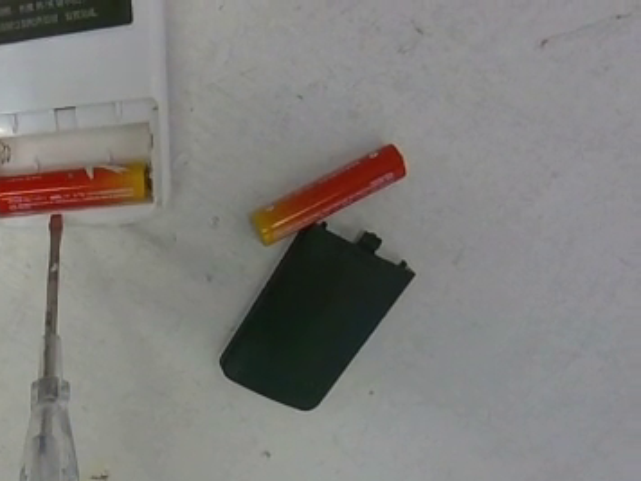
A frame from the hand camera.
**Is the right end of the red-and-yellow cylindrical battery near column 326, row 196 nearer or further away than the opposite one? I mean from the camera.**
further away

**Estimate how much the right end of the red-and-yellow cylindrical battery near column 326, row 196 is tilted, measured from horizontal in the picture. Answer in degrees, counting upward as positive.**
28

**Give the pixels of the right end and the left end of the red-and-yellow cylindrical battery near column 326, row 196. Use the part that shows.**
column 401, row 156 and column 257, row 232

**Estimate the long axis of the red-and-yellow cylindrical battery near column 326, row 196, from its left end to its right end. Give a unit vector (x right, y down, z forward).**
(0.89, -0.44, 0.13)

